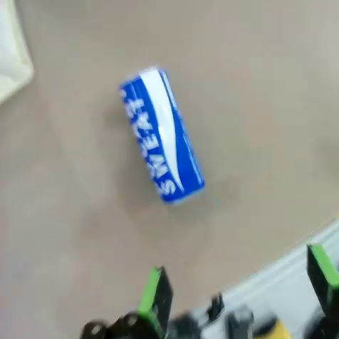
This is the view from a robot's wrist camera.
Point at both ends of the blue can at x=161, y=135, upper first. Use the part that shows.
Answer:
x=140, y=71 and x=185, y=199
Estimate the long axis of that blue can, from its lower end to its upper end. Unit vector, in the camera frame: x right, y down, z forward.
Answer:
x=-0.35, y=-0.92, z=-0.16
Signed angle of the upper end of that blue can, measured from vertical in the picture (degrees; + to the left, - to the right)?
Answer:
19
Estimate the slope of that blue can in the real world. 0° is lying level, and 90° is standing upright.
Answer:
1°
